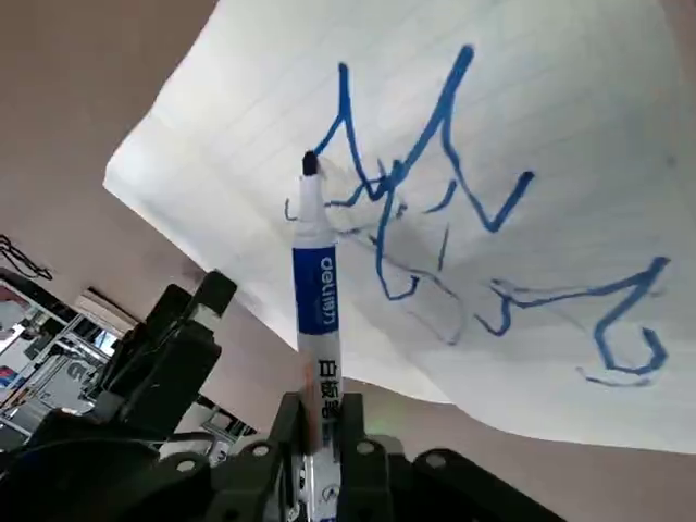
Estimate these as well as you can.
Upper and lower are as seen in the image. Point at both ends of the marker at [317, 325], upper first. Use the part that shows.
[308, 151] and [327, 520]
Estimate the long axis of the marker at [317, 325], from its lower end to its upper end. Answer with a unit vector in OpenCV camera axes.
x=-0.04, y=-1.00, z=-0.08
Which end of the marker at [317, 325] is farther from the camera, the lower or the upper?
the lower end
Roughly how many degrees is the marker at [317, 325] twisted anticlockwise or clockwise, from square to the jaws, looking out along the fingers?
anticlockwise by 2 degrees
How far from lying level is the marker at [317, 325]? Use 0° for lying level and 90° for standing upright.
42 degrees
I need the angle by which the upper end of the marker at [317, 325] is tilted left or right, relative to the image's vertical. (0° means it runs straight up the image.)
left by 3 degrees
